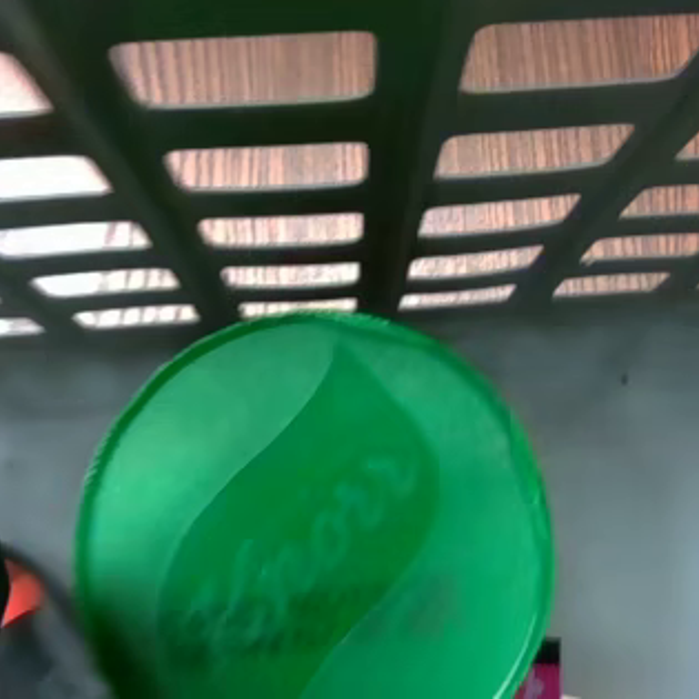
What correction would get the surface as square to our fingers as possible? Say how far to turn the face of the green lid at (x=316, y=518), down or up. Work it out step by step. Normal (right, down, forward): [0.01, -0.14, -0.99]
Fingers: [0.03, -0.50, 0.87]
Result: turn it down by 38°
